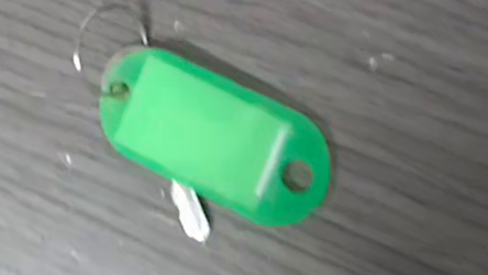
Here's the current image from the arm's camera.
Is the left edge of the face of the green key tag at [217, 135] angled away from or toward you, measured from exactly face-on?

Away

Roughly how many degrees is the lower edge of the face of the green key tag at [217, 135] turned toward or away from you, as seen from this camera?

3° away

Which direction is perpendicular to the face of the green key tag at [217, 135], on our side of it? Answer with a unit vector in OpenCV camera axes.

(-0.12, 0.05, -0.99)

